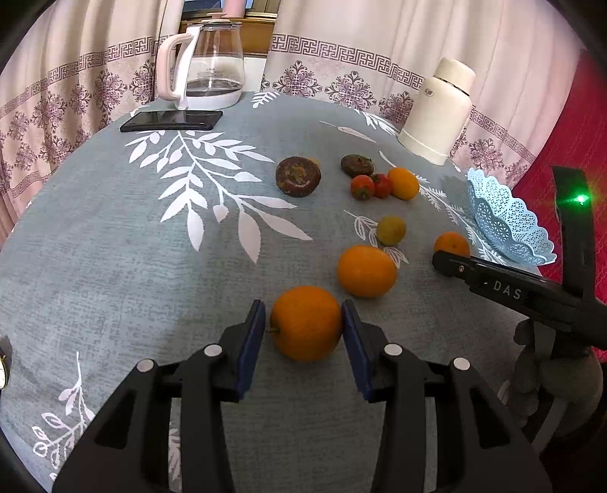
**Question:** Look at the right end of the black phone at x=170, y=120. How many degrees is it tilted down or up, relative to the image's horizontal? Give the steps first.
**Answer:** Ends: right x=221, y=121; left x=120, y=123
Result: up by 1 degree

